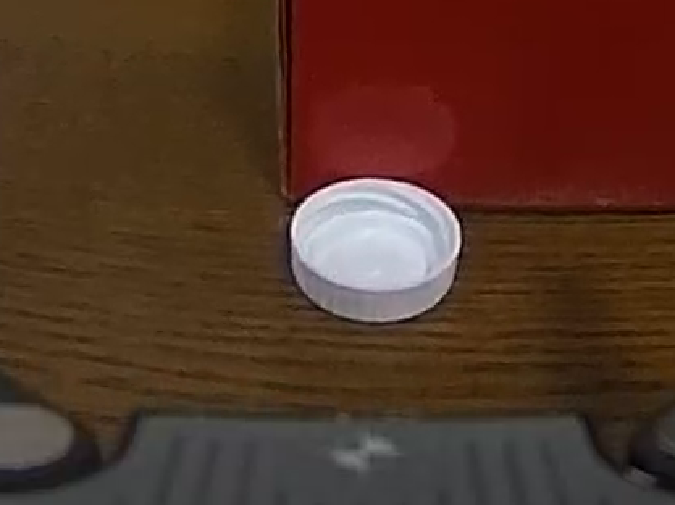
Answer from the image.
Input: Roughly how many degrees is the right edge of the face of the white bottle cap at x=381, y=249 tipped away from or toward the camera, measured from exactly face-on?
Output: 5 deg away from the camera
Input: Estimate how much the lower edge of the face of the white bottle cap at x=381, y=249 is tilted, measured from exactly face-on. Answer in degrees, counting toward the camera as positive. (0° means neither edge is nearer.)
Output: 46
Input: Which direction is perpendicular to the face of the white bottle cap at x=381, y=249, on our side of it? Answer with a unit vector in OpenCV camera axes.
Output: x=0.04, y=-0.71, z=-0.70
